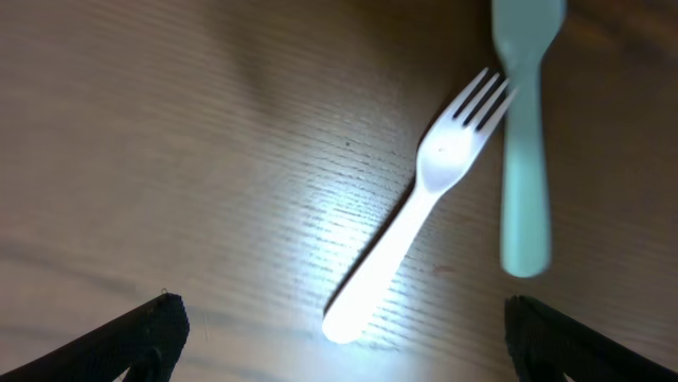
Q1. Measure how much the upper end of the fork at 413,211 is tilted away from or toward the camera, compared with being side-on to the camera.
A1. 21 degrees toward.

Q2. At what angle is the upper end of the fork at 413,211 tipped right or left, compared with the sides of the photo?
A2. 31 degrees right.

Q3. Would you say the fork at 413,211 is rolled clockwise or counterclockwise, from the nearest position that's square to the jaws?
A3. Clockwise.

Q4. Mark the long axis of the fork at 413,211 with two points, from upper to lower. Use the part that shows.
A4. 496,74 and 332,342

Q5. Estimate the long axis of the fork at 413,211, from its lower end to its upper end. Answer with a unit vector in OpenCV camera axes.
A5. (0.43, -0.84, -0.35)

